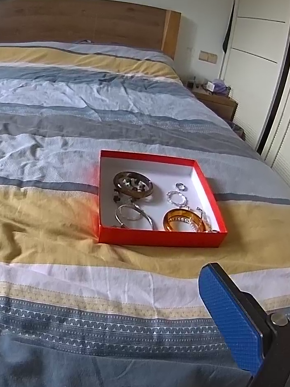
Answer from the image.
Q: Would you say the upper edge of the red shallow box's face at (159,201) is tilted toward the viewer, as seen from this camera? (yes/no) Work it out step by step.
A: Normal (right, down, forward): x=0.22, y=-0.75, z=-0.62
Result: no
